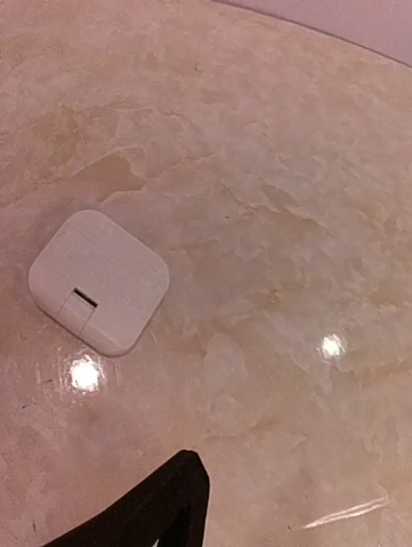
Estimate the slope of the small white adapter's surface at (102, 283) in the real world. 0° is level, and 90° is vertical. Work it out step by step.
Normal (right, down, forward): x=0.26, y=-0.29, z=-0.92
Up: x=0.27, y=-0.31, z=-0.91
Result: 2°
